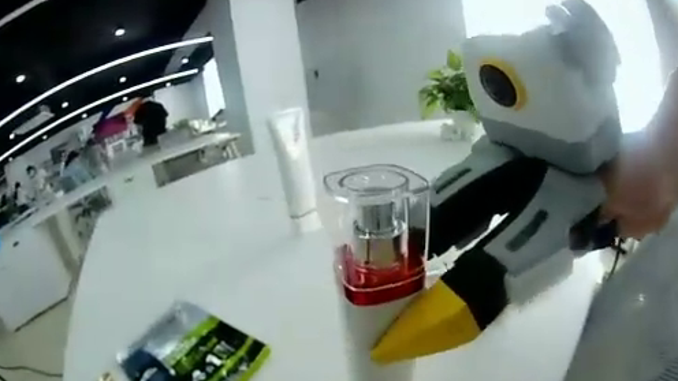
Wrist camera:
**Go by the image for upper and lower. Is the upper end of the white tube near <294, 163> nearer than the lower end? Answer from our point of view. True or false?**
True

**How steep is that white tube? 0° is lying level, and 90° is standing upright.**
88°

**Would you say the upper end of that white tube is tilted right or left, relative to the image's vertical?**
Left

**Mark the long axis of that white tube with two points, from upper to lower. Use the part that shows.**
<285, 109> and <303, 218>

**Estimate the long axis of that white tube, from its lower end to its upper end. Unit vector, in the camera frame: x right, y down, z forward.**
[-0.11, -0.95, -0.29]

